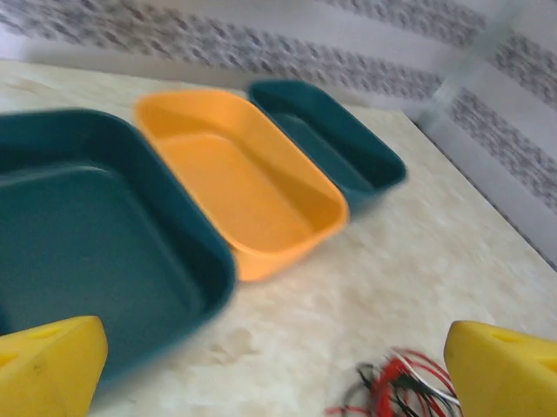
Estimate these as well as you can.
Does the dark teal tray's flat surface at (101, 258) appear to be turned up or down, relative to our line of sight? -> up
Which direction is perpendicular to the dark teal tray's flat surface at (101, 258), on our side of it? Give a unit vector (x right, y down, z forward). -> x=0.36, y=-0.65, z=-0.67
